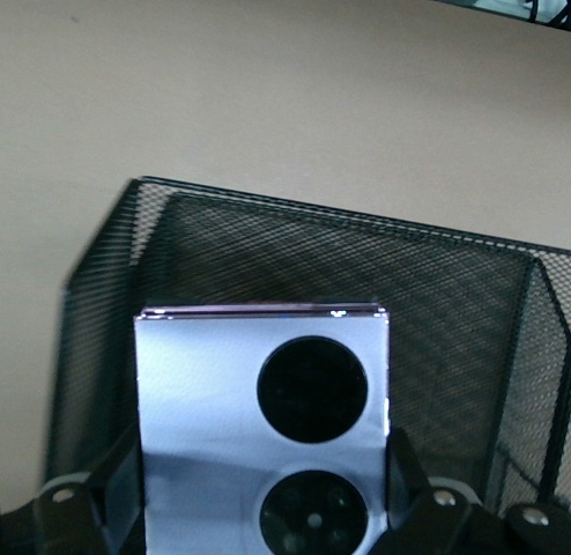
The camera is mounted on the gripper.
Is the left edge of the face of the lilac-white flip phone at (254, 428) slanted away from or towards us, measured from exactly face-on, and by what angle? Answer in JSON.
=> {"direction": "away", "degrees": 5}
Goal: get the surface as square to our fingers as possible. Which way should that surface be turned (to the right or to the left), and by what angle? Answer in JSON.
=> {"turn": "none", "degrees": 0}
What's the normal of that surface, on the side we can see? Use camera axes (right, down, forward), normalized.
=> (-0.02, 0.05, -1.00)
